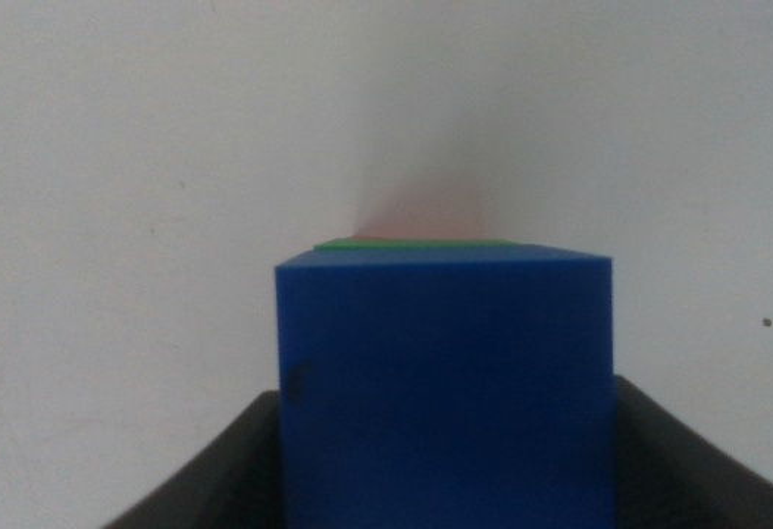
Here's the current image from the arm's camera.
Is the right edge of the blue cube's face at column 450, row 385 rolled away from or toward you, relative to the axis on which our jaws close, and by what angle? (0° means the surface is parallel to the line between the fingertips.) 3 degrees away from me
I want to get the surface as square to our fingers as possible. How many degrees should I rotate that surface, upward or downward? turn it 23 degrees downward
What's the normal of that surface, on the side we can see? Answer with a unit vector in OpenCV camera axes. (-0.03, -0.03, -1.00)
